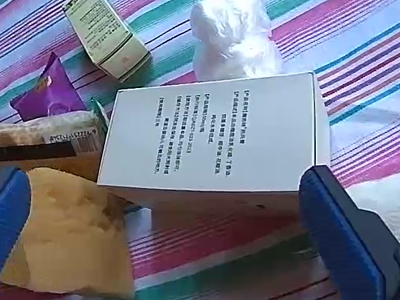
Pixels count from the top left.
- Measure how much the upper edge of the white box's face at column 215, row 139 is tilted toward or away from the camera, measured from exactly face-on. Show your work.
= Normal (right, down, forward): (-0.38, -0.34, -0.86)
Result: away from the camera by 22°
